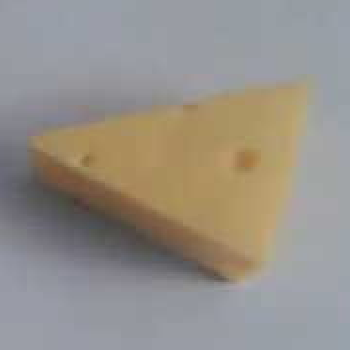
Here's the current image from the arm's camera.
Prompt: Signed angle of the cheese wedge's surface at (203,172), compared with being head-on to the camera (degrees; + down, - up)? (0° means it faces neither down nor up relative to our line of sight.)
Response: -16

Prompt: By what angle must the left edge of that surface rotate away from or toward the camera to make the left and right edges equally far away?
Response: Turn it away from the camera by 8°.

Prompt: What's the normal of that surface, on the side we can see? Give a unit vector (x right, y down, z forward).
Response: [0.11, -0.28, -0.95]

